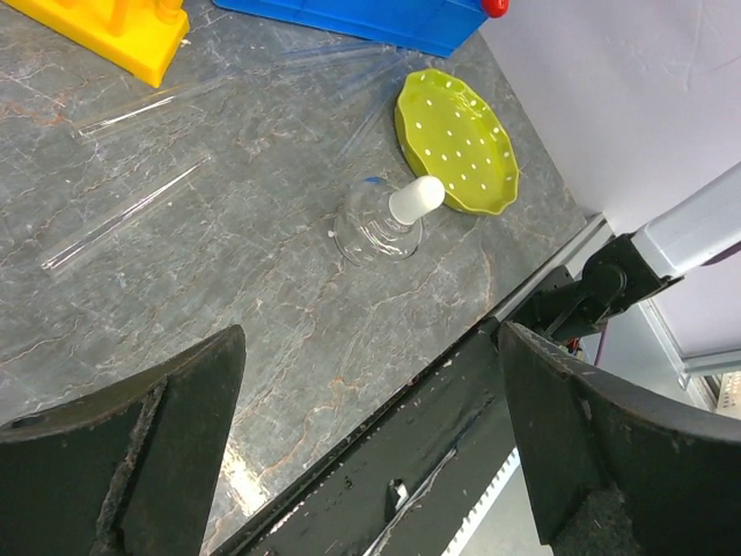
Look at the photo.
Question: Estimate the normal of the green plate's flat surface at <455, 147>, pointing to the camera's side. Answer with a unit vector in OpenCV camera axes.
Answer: (0.57, -0.31, -0.76)

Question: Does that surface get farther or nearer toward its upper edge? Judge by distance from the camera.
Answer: Farther.

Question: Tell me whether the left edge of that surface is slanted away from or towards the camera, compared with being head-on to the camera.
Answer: Towards the camera.

